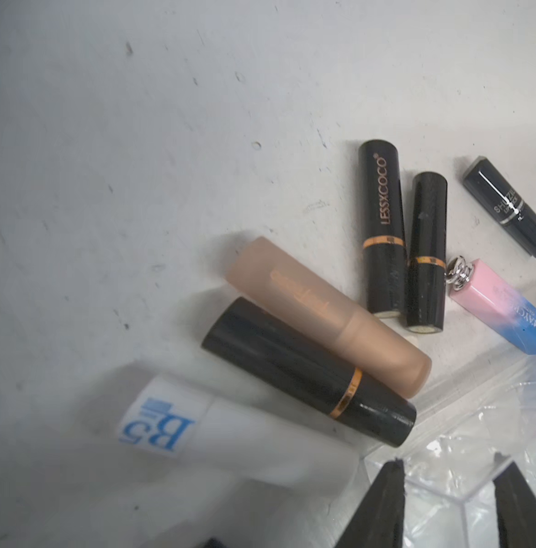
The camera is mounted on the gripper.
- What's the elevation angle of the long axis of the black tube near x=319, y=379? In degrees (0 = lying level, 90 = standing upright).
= 0 deg.
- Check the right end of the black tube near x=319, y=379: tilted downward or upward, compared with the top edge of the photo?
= Down.
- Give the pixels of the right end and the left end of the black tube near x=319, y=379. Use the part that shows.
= x=409, y=433 and x=218, y=318
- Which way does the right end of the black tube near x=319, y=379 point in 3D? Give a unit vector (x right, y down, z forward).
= x=0.81, y=0.59, z=-0.07
